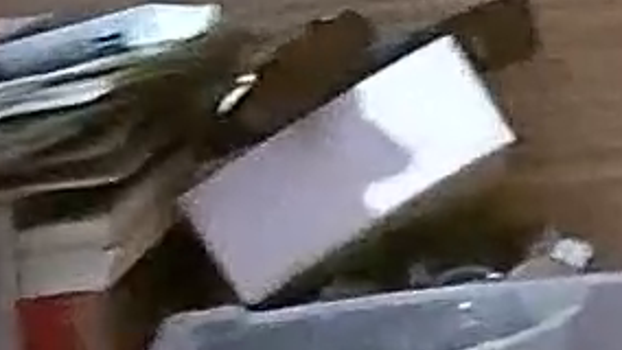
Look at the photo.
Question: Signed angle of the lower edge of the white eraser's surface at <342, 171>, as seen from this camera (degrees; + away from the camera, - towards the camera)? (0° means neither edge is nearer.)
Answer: -6

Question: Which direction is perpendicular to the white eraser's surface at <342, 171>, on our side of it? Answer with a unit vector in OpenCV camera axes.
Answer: (-0.09, -0.11, -0.99)

